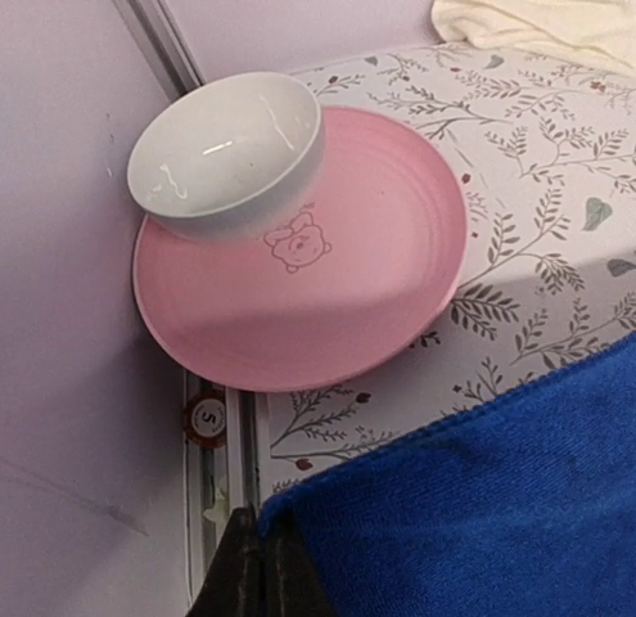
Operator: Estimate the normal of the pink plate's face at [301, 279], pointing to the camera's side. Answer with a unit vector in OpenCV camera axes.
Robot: [-0.19, -0.43, -0.88]
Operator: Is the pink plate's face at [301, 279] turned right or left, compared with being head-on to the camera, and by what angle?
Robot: 15 deg left.
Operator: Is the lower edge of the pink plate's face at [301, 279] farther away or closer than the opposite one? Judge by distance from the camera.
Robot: Closer.
